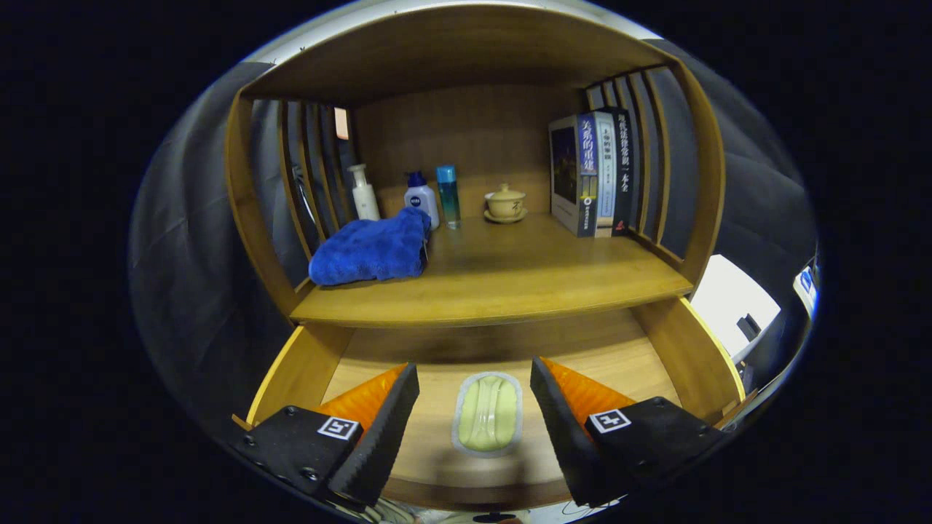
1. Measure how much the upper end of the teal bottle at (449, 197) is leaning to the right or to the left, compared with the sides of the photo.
to the left by 8°
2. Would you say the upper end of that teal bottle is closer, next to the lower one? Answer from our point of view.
yes
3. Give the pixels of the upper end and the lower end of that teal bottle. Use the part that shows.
(445, 165) and (454, 229)
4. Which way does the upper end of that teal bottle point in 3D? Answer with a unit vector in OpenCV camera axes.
x=-0.10, y=-0.81, z=-0.57
